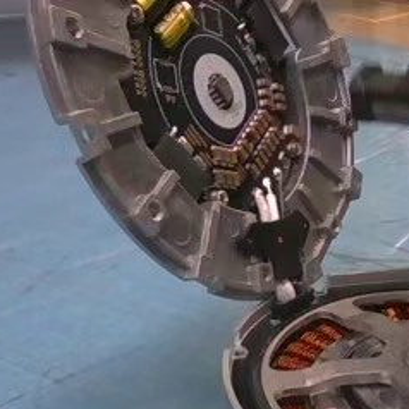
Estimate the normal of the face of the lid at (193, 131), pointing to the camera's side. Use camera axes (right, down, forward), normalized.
[0.70, -0.17, -0.70]

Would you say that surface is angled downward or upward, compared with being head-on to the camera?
upward

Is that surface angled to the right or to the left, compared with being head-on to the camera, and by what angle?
to the right by 45°

